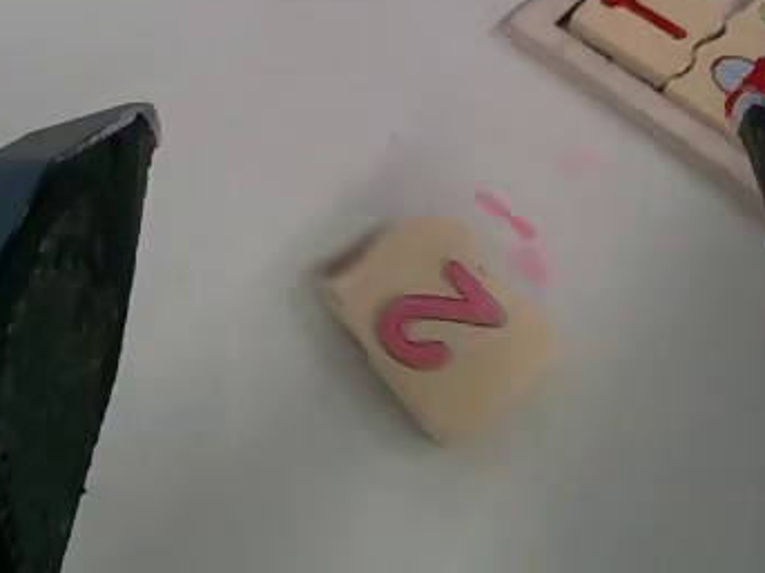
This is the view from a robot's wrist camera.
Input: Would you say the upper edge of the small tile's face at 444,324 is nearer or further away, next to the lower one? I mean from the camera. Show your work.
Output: Normal (right, down, forward): x=0.19, y=-0.48, z=-0.85
Result: further away
